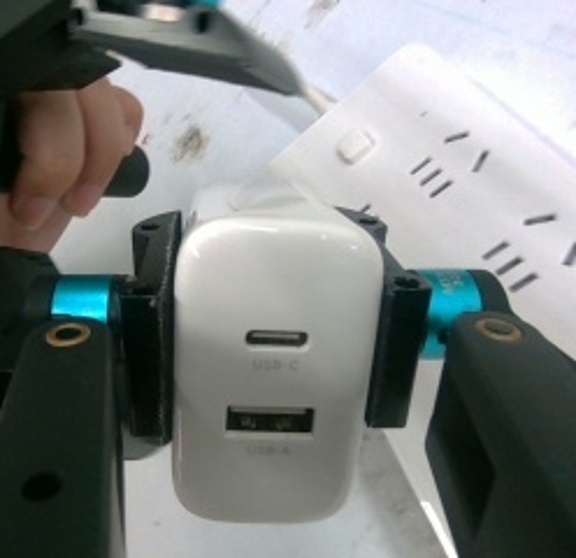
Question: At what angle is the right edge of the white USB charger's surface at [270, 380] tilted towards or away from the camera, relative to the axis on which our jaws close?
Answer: towards by 1 degree

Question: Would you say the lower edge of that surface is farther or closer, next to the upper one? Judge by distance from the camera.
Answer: farther

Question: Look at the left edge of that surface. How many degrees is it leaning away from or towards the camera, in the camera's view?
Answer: towards by 6 degrees

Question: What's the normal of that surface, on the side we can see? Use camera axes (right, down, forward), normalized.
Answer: [0.13, 0.24, -0.96]

